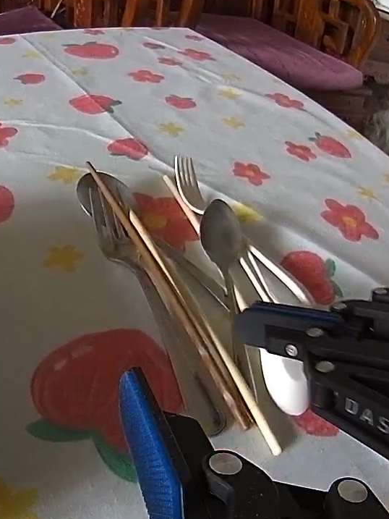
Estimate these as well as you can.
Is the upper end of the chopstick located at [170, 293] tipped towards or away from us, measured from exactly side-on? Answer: away
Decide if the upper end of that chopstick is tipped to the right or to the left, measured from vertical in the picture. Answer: left
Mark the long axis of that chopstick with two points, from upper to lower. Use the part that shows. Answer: [86, 162] and [246, 427]
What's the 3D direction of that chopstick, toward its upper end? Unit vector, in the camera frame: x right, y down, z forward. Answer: (-0.50, -0.72, 0.48)
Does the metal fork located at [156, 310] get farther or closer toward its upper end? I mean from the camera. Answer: farther
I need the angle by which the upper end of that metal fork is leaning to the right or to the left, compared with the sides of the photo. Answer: 29° left
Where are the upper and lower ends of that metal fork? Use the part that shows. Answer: [87, 190] and [220, 432]
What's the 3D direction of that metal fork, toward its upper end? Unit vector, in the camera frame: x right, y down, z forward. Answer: (-0.48, -0.69, 0.54)
